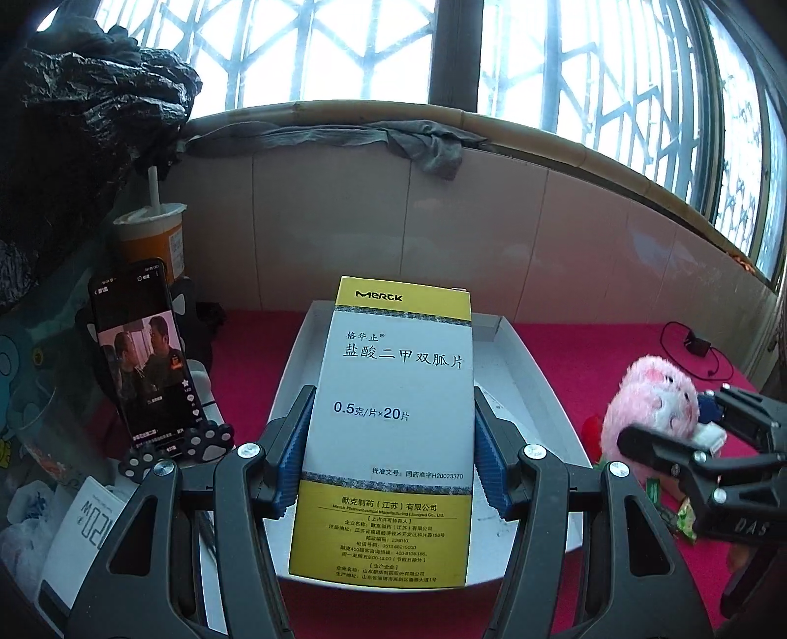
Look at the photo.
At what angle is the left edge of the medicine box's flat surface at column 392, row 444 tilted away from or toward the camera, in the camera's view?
5° toward the camera

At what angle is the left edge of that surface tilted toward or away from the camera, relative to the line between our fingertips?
3° toward the camera

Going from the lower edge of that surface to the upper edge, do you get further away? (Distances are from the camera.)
yes

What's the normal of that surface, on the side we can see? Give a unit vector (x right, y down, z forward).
x=0.09, y=-0.53, z=-0.84

